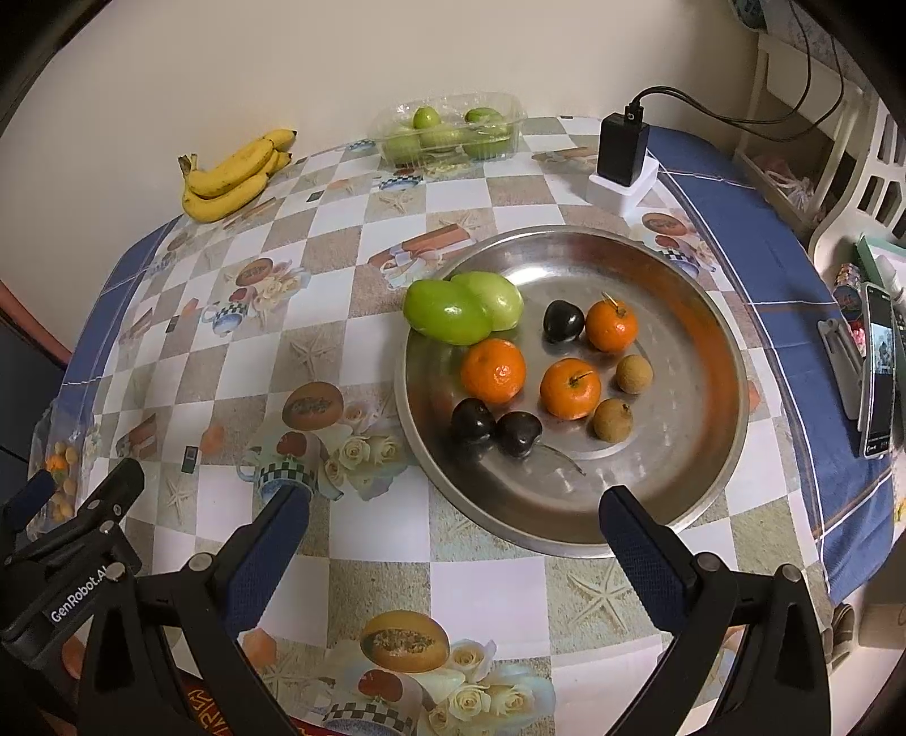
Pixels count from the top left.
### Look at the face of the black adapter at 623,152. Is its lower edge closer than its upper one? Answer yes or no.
no

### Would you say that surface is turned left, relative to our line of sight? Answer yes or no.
yes

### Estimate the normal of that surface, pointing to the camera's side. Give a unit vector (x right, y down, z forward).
[-0.62, 0.74, -0.28]

